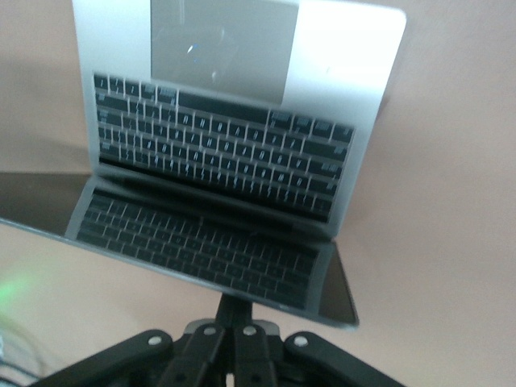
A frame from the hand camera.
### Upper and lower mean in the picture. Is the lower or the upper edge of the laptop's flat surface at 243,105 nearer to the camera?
upper

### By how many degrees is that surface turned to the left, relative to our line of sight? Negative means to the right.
19

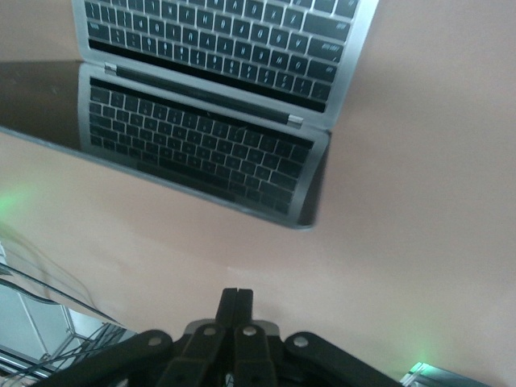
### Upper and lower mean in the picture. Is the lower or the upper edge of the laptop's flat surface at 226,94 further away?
lower

